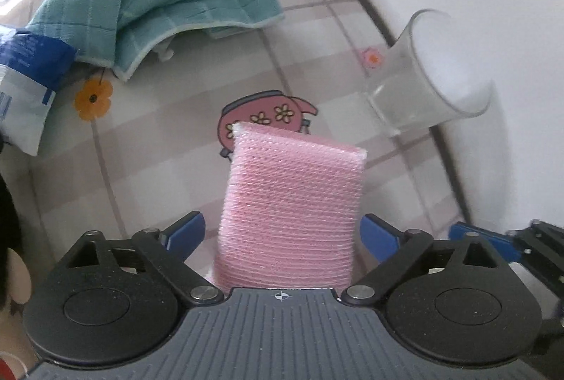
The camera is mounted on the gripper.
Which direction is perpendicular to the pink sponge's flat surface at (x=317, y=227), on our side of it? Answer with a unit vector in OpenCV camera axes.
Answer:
[0.09, -0.04, -1.00]
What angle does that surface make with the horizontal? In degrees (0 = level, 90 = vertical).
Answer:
7°
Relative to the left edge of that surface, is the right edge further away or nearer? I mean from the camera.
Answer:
Further away
